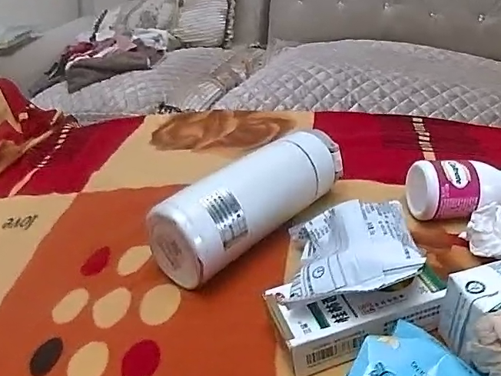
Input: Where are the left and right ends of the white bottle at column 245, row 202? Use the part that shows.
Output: column 157, row 263 and column 338, row 148
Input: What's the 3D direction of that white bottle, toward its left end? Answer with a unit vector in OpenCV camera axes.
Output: [-0.70, 0.40, -0.60]
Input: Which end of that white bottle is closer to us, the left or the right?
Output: Left
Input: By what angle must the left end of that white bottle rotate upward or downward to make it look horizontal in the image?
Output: Turn it up by 32°
